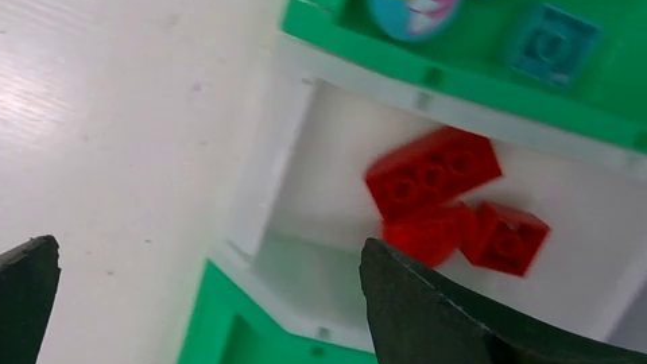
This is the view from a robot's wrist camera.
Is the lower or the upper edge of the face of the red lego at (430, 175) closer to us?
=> the upper edge
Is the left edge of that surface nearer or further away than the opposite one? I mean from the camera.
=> nearer
